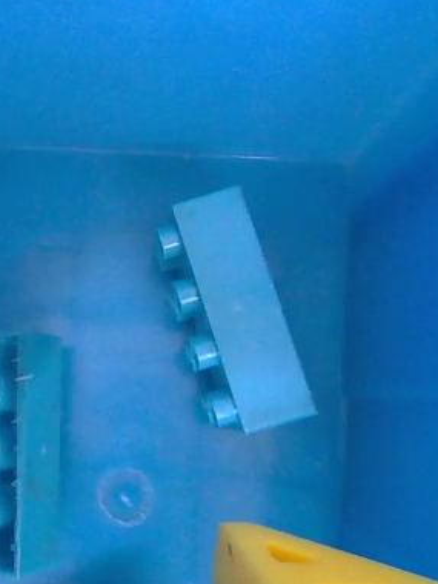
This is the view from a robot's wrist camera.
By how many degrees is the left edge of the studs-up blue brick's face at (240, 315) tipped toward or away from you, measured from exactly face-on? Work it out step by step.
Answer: Normal (right, down, forward): x=0.11, y=-0.18, z=-0.98
Result: 8° toward
